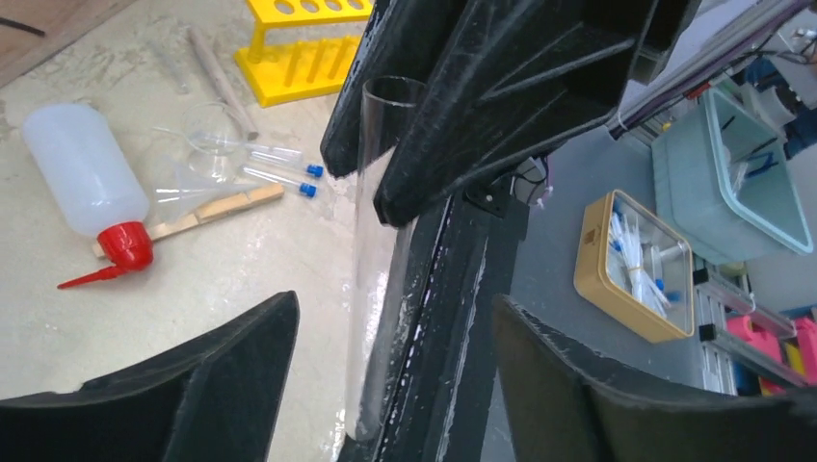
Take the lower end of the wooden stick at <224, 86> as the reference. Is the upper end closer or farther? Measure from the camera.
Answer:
farther
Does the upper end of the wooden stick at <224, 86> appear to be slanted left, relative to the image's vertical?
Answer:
yes
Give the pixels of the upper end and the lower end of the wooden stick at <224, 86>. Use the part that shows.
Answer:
<187, 26> and <256, 138>
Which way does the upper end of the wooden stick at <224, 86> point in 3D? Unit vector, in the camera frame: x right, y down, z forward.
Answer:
[-0.53, -0.84, 0.08]
